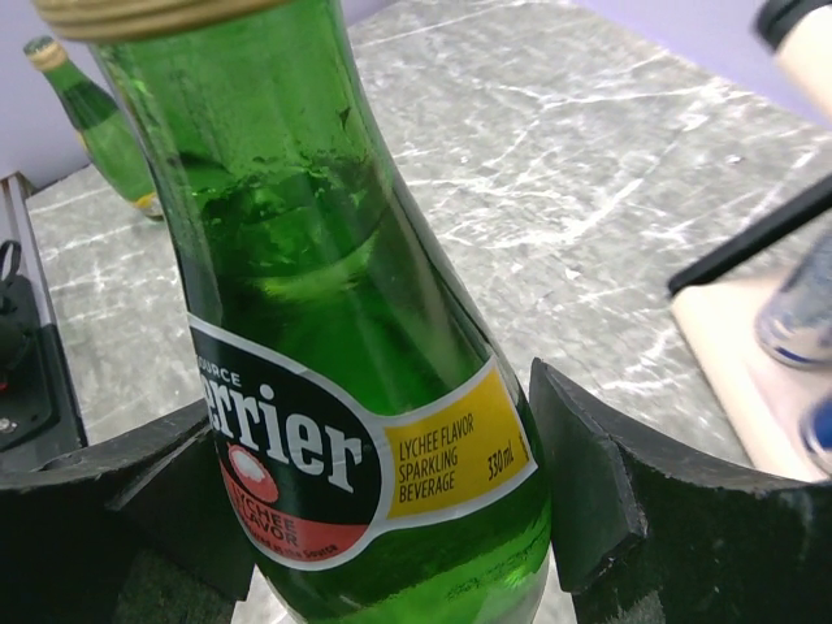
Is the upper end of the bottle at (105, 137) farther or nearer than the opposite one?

Nearer.

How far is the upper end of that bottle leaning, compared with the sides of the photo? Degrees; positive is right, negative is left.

-33

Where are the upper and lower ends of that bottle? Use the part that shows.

(40, 36) and (157, 220)

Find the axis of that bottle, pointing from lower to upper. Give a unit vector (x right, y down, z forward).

x=-0.19, y=-0.71, z=-0.68

